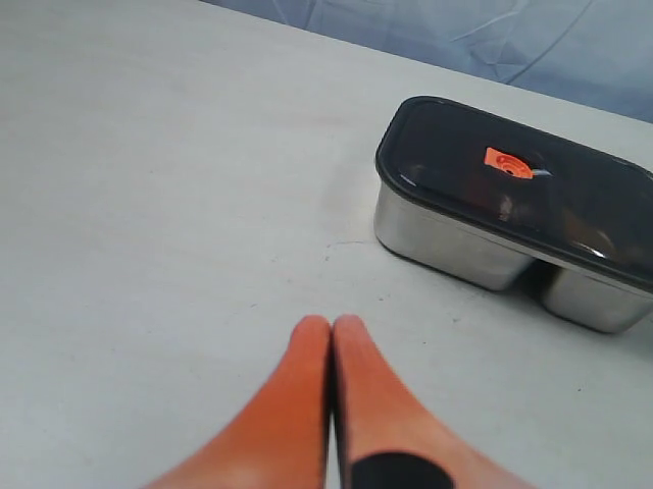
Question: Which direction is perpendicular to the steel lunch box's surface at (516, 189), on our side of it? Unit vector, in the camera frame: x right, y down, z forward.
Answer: [0.23, -0.70, -0.68]

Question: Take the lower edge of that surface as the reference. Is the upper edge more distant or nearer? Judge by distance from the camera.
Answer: more distant

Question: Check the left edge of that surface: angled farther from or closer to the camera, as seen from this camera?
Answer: closer to the camera

